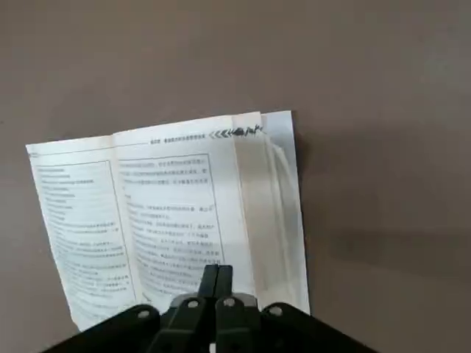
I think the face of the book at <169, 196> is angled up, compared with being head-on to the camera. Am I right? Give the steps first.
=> Normal (right, down, forward): x=-0.43, y=0.21, z=-0.88
Result: No.
